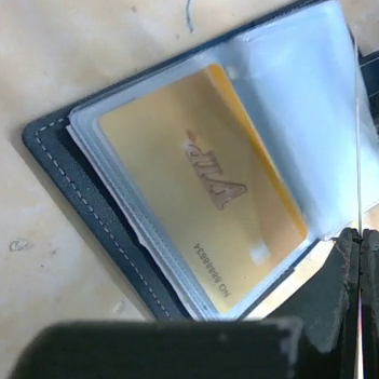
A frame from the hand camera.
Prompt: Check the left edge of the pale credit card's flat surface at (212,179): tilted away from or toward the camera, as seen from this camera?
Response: toward

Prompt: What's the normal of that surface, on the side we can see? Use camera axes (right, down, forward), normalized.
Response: x=0.37, y=-0.07, z=-0.93

